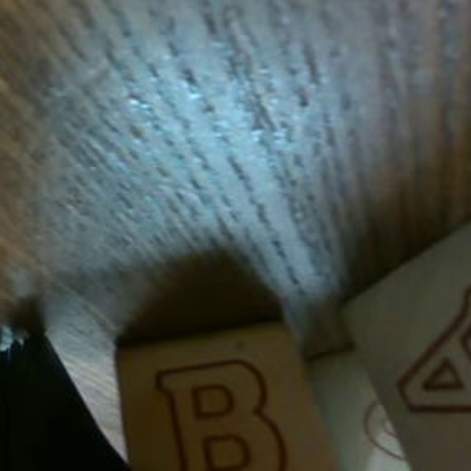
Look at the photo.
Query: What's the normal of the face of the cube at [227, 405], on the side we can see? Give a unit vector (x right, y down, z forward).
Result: x=-0.03, y=-0.45, z=-0.89
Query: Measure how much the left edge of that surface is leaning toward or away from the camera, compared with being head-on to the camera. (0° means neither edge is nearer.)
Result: away from the camera by 2°
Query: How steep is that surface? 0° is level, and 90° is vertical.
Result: 88°
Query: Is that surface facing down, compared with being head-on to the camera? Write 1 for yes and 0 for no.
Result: 0
